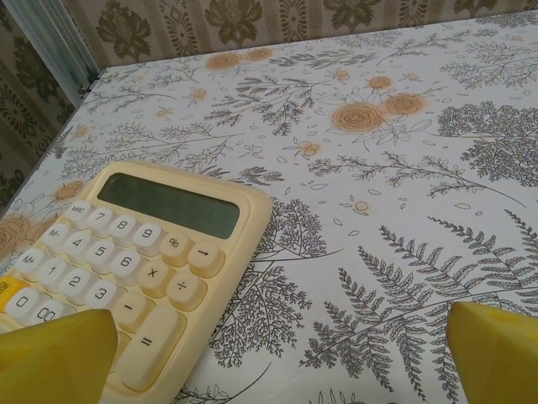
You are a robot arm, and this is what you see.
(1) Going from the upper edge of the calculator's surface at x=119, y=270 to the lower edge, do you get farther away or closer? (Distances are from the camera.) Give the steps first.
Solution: Normal (right, down, forward): (-0.12, -0.65, -0.75)
Result: closer
